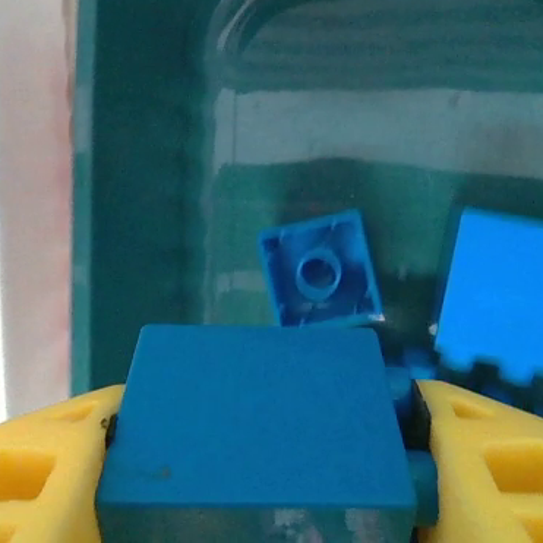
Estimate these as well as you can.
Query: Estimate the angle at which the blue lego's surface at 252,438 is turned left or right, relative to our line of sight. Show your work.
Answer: Normal (right, down, forward): [0.00, -0.81, -0.59]
Result: Left by 2°
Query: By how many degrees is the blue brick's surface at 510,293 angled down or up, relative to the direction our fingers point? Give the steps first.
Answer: Normal (right, down, forward): [-0.19, 0.10, -0.98]
Fingers: [-0.01, -0.55, 0.84]
Result: Up by 27°
